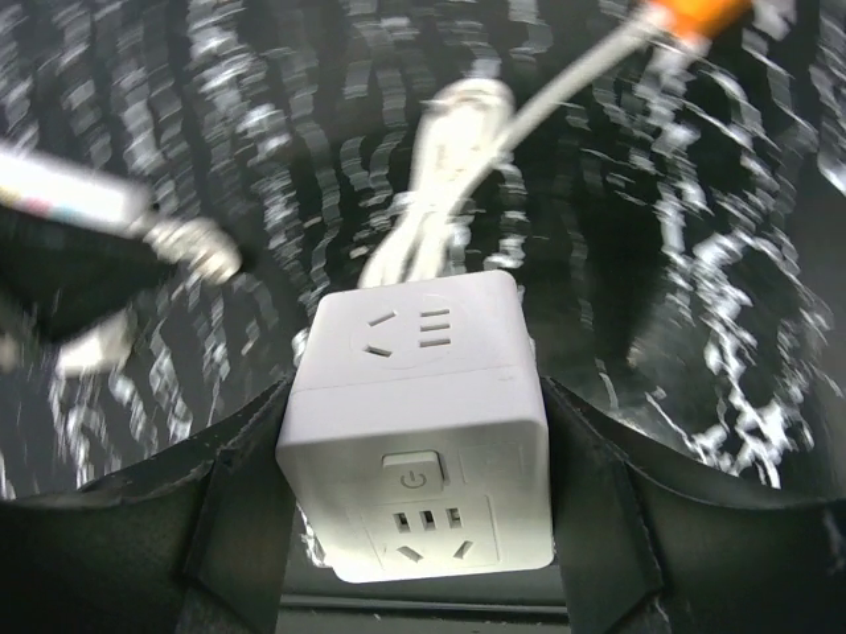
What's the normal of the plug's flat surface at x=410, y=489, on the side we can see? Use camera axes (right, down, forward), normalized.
(-0.01, 0.53, -0.85)

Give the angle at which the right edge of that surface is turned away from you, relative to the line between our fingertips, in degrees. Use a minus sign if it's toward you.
0

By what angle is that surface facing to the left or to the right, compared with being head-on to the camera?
To the left by 2 degrees.

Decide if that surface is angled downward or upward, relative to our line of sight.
Downward.

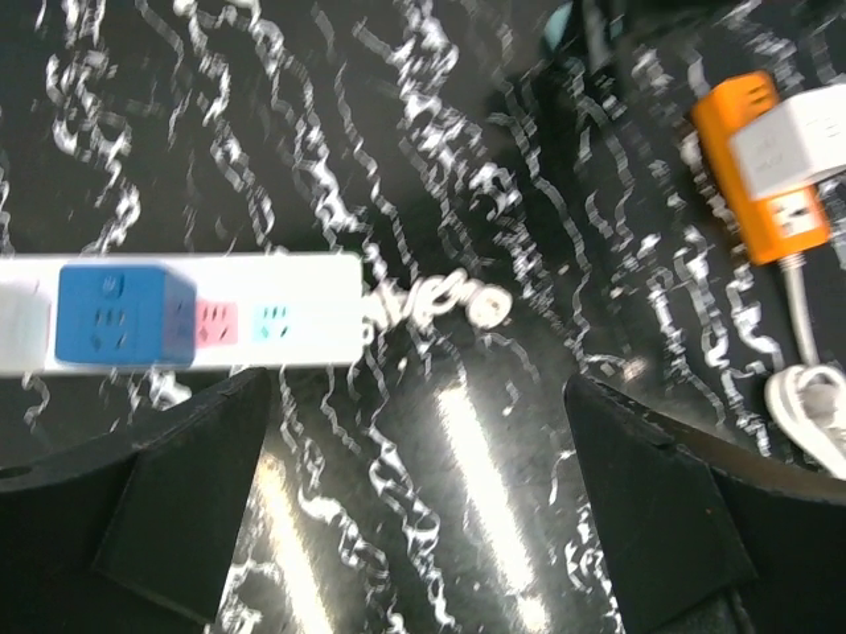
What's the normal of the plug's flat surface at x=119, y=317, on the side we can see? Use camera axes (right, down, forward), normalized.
(0.11, -0.13, -0.98)

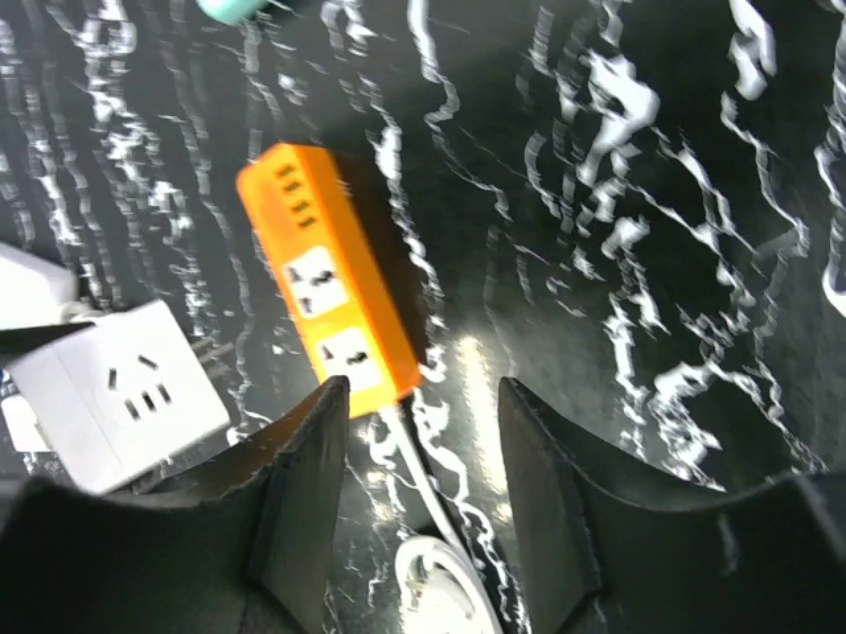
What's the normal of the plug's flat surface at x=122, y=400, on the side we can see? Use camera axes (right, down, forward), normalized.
(0.50, -0.21, -0.84)

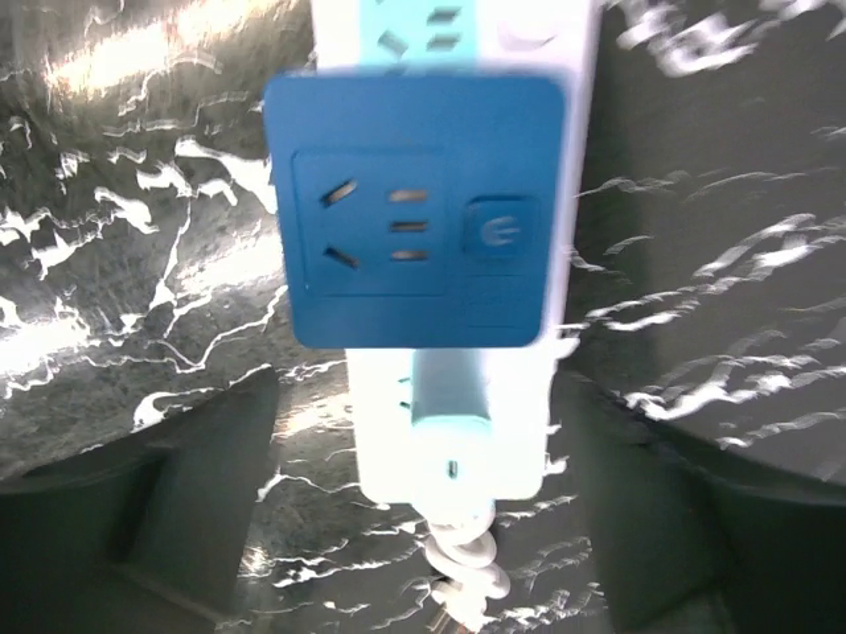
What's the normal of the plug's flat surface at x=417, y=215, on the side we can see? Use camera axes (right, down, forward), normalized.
(0.00, 0.43, -0.90)

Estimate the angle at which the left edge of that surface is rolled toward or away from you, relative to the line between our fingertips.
0 degrees.

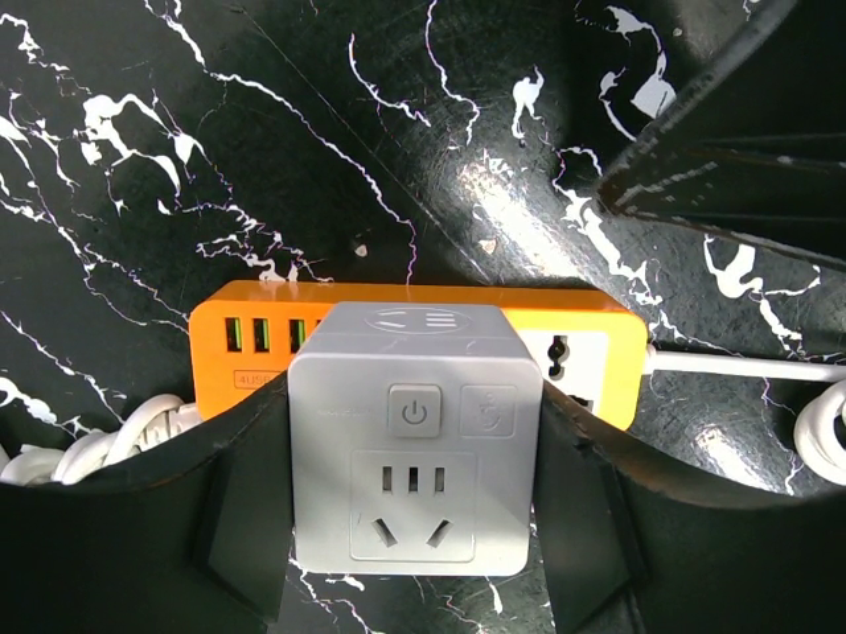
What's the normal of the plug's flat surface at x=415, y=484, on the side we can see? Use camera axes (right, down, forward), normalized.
(0.00, 0.16, -0.99)

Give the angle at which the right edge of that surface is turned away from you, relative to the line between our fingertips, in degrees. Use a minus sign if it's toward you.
0

